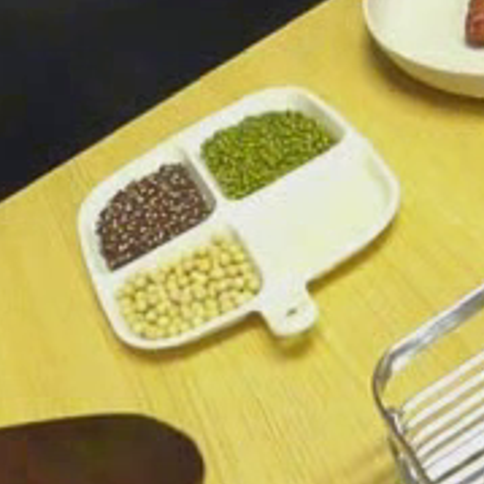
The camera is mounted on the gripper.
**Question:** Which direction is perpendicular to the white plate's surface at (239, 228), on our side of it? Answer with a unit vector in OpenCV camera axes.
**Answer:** (-0.40, -0.64, -0.65)

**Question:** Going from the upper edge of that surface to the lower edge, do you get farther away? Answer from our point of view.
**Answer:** Nope

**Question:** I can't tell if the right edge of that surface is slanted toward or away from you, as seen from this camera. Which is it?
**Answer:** Toward

